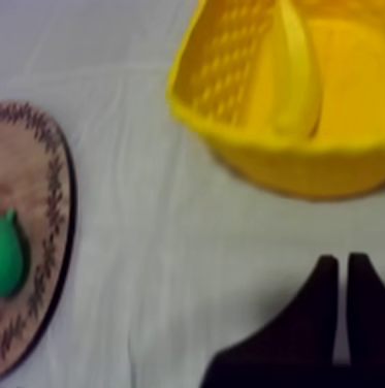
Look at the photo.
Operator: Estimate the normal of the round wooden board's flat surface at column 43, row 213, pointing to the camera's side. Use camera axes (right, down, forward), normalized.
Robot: x=-0.36, y=-0.34, z=-0.87
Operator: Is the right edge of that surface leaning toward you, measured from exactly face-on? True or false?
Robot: true
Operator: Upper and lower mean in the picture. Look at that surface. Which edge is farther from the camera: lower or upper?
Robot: the upper edge
